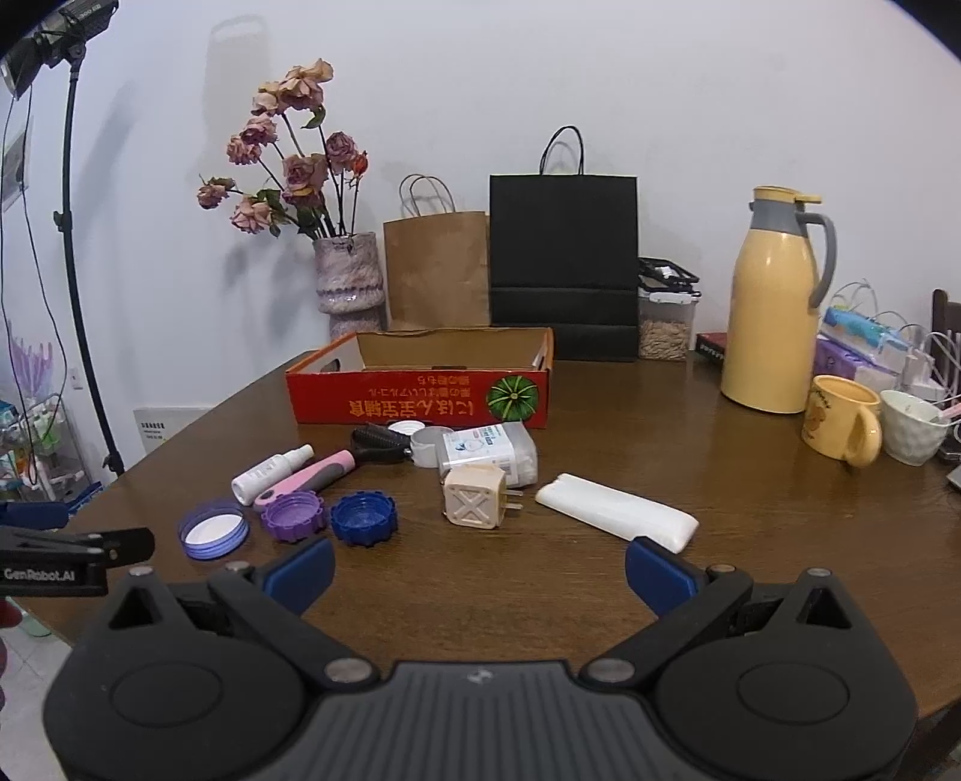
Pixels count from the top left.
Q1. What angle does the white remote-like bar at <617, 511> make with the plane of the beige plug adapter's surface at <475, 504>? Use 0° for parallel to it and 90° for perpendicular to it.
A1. 28 degrees

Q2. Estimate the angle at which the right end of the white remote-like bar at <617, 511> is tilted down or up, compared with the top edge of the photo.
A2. 19 degrees down

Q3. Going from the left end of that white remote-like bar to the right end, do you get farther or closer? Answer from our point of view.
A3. closer

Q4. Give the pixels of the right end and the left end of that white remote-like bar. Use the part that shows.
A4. <695, 537> and <539, 484>

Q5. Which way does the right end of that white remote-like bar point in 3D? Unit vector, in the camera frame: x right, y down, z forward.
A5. (0.73, 0.15, -0.67)

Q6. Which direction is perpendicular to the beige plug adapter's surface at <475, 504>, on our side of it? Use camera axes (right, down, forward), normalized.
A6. (-0.26, 0.31, -0.91)

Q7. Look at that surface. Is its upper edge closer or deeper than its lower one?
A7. closer

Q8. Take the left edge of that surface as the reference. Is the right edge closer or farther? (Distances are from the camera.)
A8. closer

